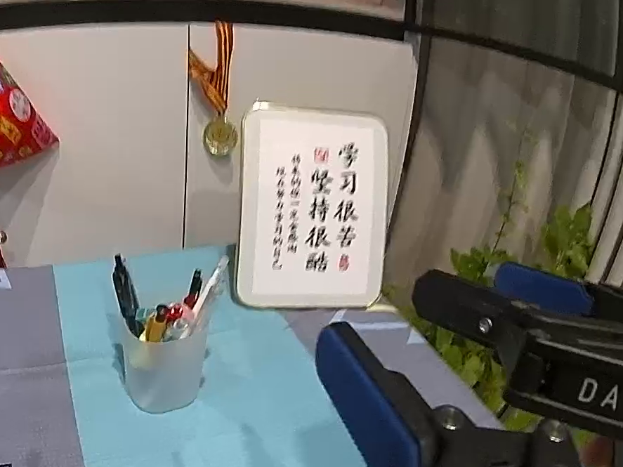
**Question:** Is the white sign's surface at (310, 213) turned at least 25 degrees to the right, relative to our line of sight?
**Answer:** No.

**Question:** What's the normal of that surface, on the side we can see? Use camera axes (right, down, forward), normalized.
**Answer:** (0.28, 0.07, -0.96)

